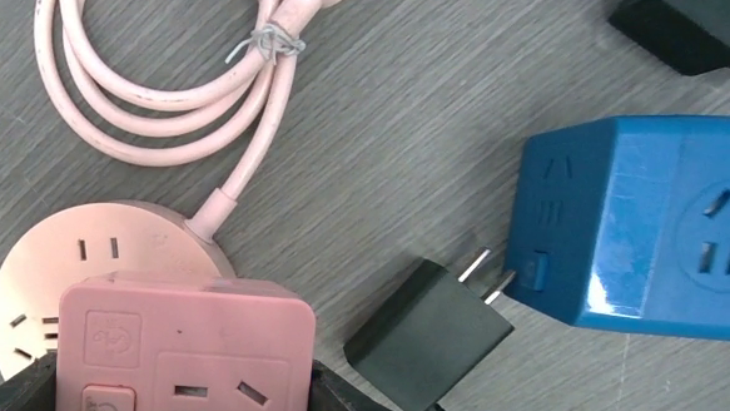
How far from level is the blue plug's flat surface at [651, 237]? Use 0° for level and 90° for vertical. 1 degree.
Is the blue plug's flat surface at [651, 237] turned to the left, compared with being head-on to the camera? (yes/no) No.
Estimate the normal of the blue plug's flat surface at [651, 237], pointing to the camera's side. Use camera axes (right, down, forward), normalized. x=0.11, y=0.03, z=-0.99
